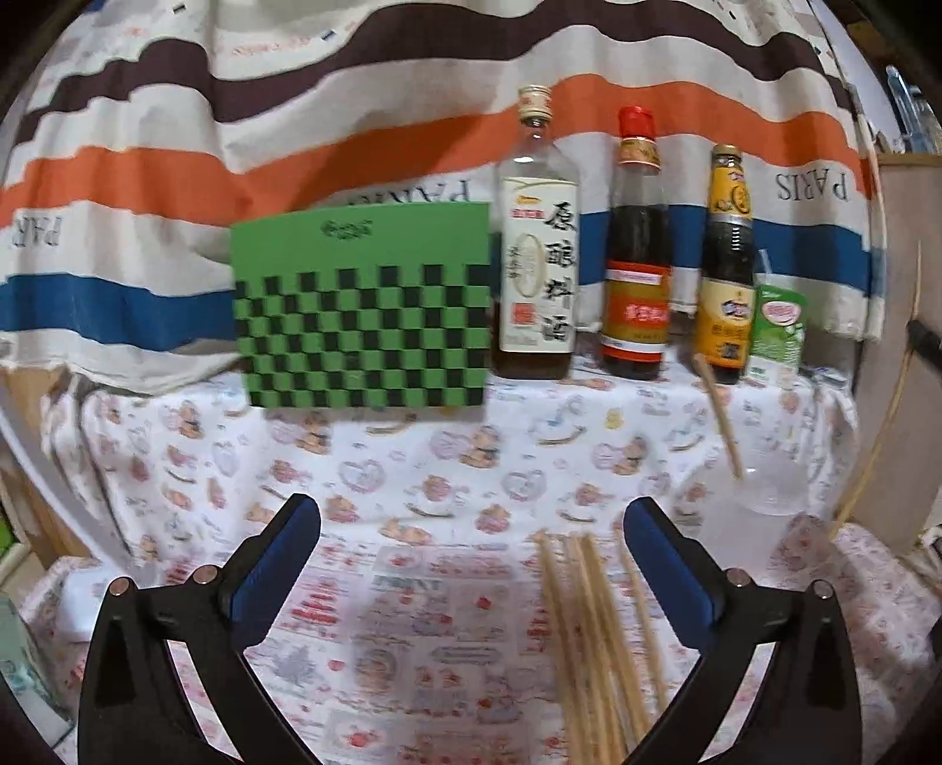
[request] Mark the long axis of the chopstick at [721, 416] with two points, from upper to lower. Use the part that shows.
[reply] [697, 353] and [741, 480]
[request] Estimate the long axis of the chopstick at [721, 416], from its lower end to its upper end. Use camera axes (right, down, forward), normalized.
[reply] (-0.61, -0.75, -0.25)
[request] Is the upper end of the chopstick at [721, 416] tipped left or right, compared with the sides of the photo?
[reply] Left.
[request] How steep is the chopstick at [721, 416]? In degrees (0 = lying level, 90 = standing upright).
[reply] 52 deg.
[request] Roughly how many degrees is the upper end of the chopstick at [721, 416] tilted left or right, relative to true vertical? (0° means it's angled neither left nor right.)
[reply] Left by 29 deg.
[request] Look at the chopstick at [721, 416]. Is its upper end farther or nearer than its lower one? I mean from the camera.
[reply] Nearer.
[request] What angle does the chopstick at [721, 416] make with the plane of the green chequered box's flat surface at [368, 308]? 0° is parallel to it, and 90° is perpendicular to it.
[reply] 4 deg.
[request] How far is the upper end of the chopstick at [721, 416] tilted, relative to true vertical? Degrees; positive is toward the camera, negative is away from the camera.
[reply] 30
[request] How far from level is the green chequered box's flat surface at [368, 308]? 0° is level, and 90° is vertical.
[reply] 86 deg.
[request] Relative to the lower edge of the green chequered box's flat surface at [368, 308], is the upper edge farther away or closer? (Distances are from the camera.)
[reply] Closer.
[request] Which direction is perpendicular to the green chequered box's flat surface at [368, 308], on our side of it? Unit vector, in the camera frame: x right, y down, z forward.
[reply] (0.07, 0.34, -0.94)
